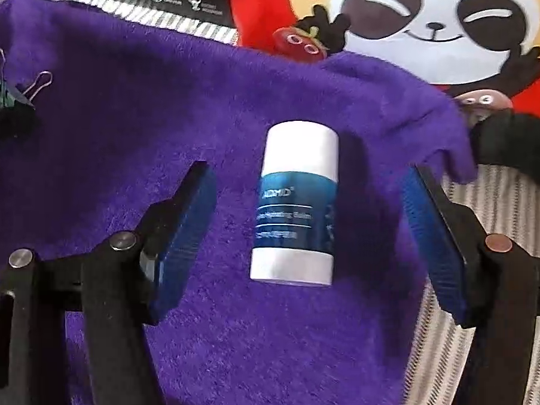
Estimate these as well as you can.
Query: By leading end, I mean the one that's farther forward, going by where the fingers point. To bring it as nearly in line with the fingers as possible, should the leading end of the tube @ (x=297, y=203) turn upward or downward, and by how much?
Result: turn it 39 degrees downward
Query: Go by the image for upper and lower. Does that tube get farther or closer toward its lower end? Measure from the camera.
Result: closer
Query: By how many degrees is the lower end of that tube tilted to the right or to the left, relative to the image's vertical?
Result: 5 degrees to the left
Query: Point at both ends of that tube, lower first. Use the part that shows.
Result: (x=290, y=284) and (x=303, y=121)
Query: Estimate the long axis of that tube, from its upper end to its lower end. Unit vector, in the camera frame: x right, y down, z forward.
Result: (-0.11, 0.96, -0.26)
